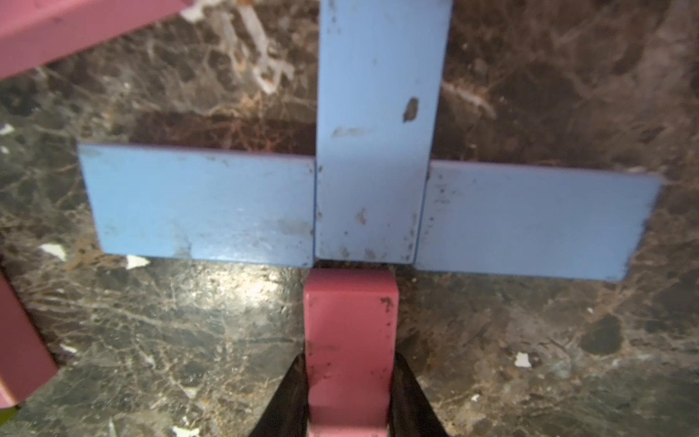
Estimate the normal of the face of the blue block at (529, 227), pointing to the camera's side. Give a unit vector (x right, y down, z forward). [0.01, 0.29, -0.96]
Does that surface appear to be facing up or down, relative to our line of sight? down
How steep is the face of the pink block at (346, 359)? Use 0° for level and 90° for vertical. 2°
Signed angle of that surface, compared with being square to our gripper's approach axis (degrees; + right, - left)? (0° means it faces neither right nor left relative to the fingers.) -1
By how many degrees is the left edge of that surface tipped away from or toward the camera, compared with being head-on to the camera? 1° away
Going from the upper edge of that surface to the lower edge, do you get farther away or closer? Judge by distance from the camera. farther away
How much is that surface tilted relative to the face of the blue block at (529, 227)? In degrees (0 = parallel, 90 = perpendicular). 2°
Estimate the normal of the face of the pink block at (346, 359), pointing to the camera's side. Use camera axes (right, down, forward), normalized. [-0.01, 0.25, -0.97]
